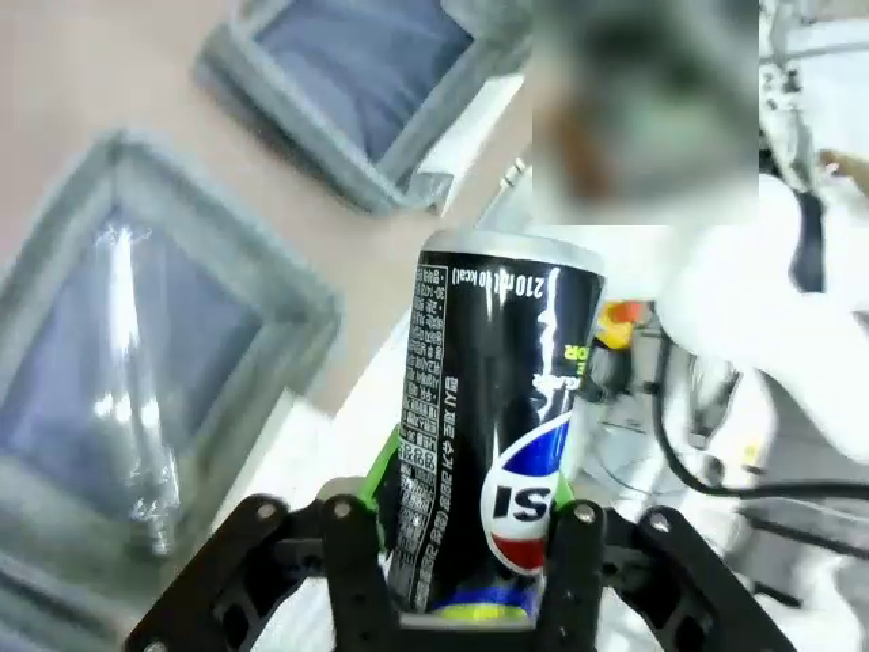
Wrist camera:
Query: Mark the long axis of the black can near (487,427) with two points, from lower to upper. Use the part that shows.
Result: (453,619) and (514,234)
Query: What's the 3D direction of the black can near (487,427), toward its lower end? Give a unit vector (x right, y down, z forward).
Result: [-0.12, 0.99, 0.11]
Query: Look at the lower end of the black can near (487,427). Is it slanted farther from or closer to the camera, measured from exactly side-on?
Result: Farther.
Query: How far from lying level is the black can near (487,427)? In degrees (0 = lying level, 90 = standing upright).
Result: 6°.
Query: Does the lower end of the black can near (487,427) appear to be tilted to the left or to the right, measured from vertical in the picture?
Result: Left.
